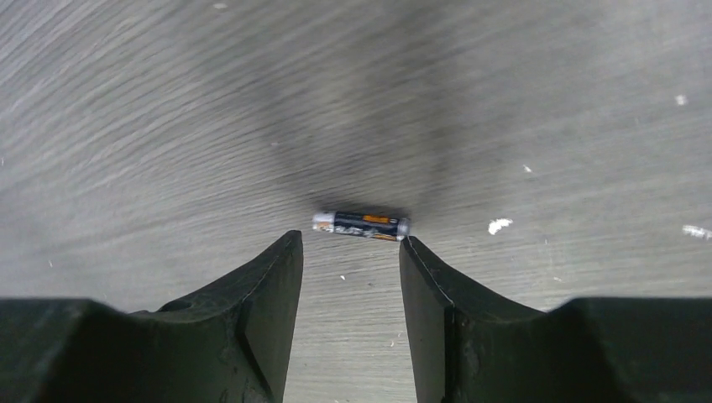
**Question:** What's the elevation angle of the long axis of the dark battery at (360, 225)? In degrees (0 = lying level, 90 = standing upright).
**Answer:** 4°

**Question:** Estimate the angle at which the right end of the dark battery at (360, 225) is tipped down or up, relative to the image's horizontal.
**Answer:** 7° down

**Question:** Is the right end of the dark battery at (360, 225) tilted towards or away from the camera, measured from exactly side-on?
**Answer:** Towards

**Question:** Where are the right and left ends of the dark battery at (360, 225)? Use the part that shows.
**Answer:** (409, 231) and (312, 219)

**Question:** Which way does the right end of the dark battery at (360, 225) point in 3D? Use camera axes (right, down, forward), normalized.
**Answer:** (0.98, 0.10, -0.17)

